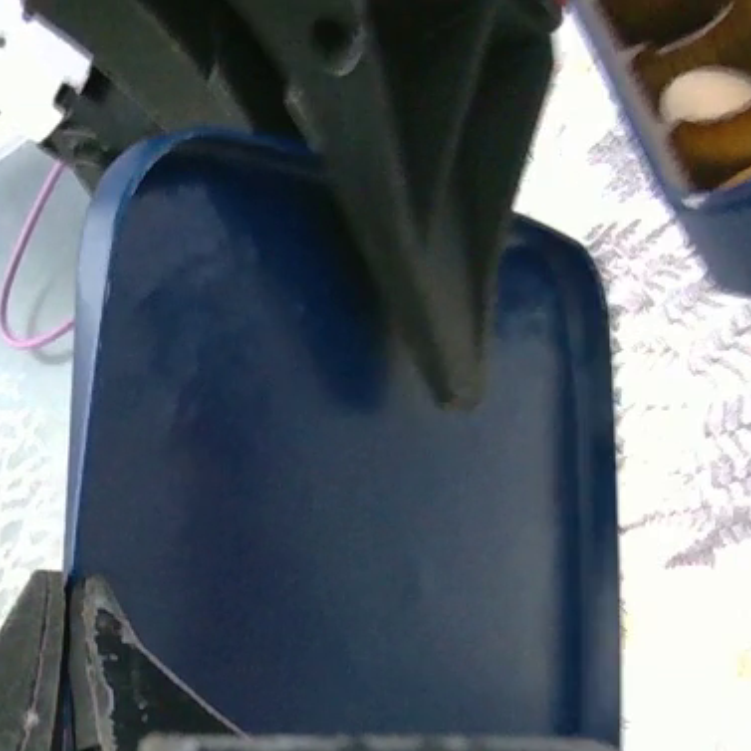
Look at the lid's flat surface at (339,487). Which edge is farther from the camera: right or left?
The right edge
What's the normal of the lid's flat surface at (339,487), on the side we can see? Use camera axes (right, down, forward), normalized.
[0.71, -0.14, -0.69]
